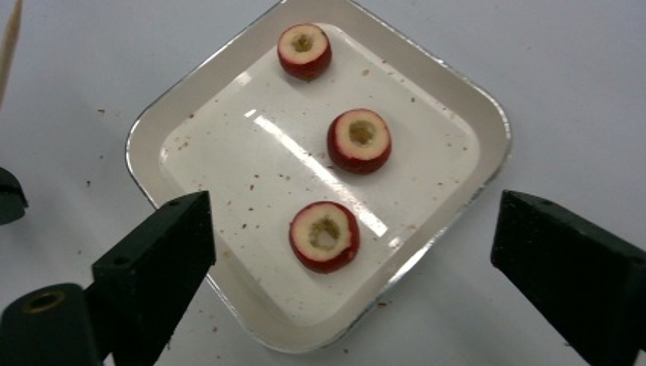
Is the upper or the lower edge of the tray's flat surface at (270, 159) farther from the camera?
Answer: Upper.
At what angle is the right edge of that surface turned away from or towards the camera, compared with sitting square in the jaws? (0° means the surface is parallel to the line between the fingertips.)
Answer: Towards by 7 degrees.
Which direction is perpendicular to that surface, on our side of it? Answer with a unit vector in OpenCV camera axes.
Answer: [-0.12, -0.32, -0.94]
